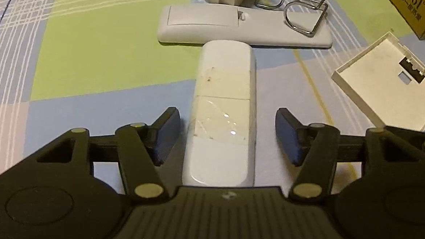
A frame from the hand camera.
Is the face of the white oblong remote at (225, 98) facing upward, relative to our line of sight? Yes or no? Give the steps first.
Normal (right, down, forward): (-0.03, -0.45, -0.89)
Result: Yes.

